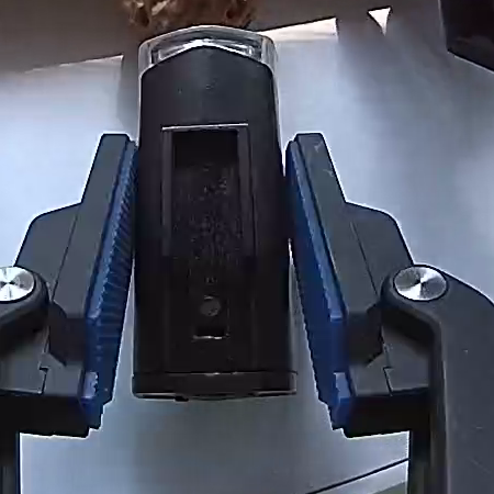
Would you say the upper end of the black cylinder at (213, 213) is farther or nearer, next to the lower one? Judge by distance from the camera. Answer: Farther.
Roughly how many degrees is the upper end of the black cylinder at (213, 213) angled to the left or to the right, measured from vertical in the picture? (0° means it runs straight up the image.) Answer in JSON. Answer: {"direction": "left", "degrees": 1}
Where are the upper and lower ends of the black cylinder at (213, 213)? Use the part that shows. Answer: (210, 27) and (217, 397)
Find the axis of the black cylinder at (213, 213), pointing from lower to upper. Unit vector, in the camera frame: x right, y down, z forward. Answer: [-0.04, -0.98, 0.21]
